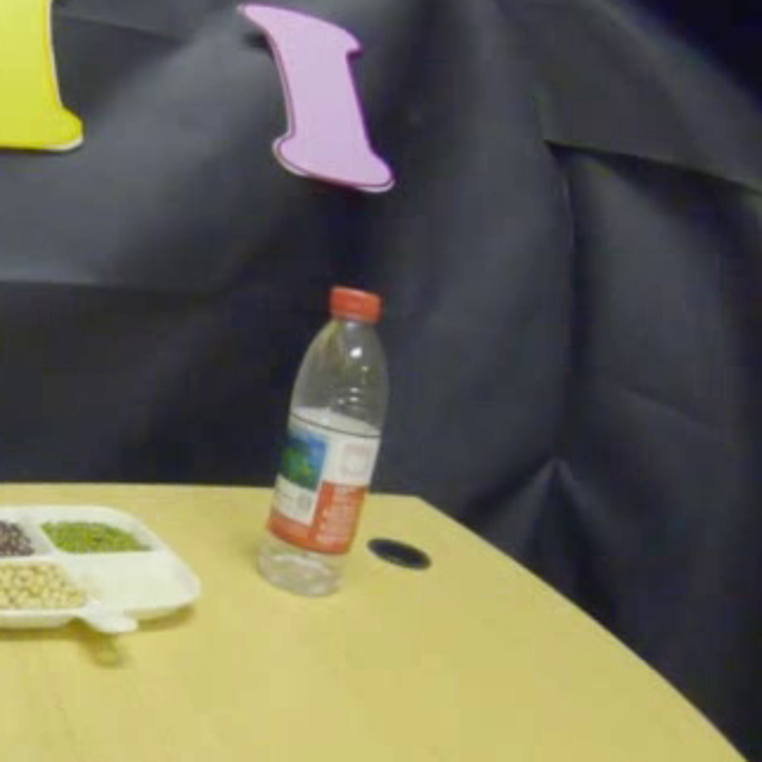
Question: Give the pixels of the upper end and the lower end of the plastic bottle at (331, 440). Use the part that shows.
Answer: (355, 289) and (290, 591)

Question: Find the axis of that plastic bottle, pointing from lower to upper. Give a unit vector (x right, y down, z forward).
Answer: (0.23, -0.97, -0.03)

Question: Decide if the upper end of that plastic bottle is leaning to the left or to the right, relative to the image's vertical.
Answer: Right.

